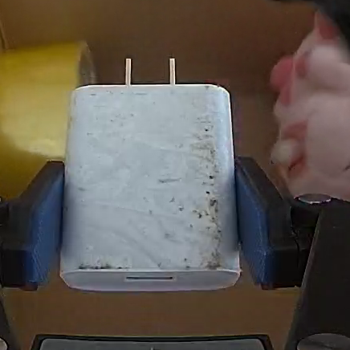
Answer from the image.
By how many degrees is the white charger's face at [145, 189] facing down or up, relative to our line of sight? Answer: Up by 21 degrees
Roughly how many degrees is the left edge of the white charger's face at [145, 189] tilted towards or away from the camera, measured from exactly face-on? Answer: Away by 5 degrees
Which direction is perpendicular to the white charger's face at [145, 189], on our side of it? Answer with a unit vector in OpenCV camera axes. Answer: (-0.04, -0.37, -0.93)
